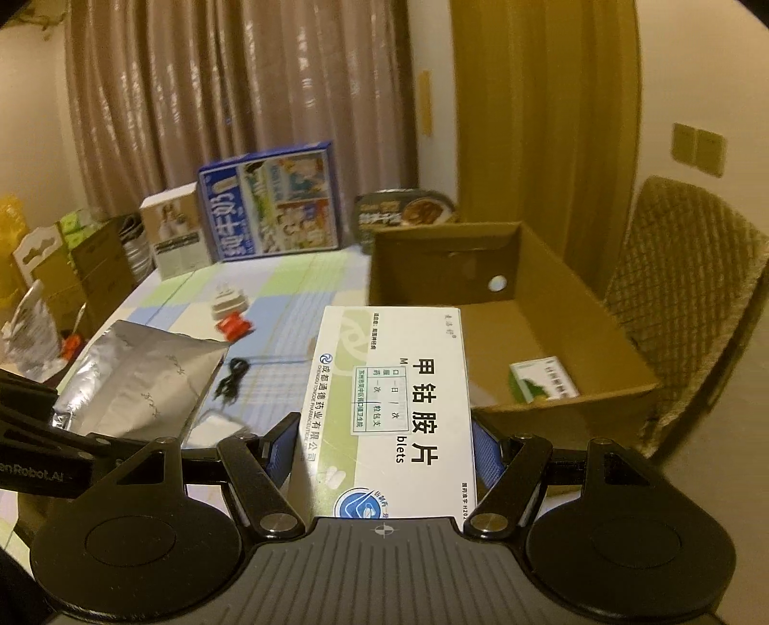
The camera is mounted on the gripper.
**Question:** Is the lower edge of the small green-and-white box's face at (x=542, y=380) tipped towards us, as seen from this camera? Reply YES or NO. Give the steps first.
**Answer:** Normal (right, down, forward): (-0.14, -0.83, -0.54)
Result: YES

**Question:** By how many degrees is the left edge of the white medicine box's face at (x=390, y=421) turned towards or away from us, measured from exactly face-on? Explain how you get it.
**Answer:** Normal (right, down, forward): (-0.03, -0.68, -0.73)
Result: 1 degree away from us

